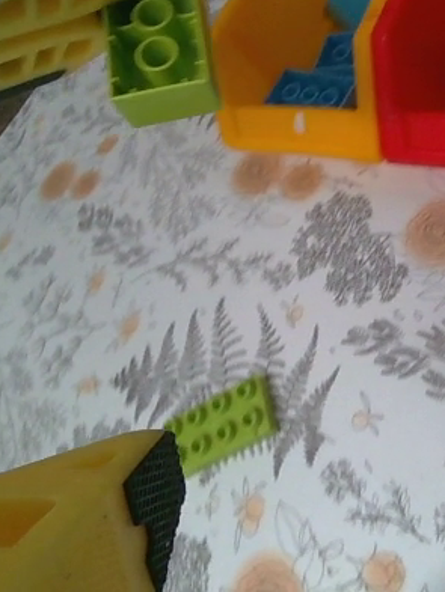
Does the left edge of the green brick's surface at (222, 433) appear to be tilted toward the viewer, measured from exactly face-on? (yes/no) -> no
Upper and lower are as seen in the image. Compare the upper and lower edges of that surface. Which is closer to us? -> the lower edge
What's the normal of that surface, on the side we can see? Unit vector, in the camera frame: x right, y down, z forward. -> x=-0.58, y=-0.36, z=-0.73
